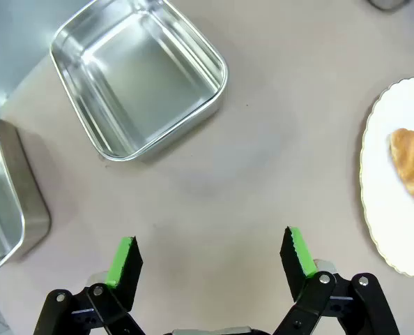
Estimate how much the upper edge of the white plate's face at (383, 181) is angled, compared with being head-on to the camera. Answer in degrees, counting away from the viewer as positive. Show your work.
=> Normal (right, down, forward): [-0.07, -0.09, -0.99]
Result: 2
